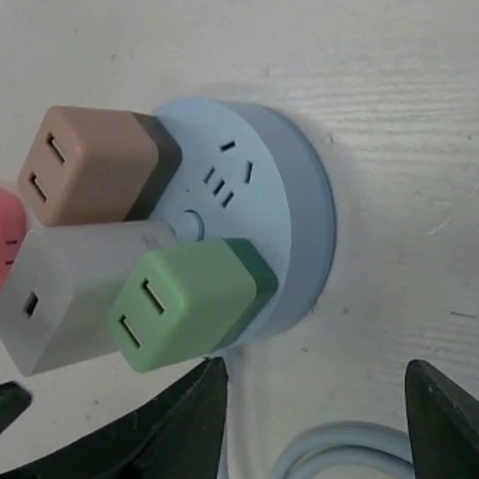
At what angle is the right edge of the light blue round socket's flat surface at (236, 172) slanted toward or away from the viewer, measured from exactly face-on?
38 deg toward the viewer.

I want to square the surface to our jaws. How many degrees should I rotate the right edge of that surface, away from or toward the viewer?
Turn it 29 deg away from the viewer.

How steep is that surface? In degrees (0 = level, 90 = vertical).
5 deg.

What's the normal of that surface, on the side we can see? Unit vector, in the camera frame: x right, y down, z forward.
[-0.61, 0.02, -0.79]

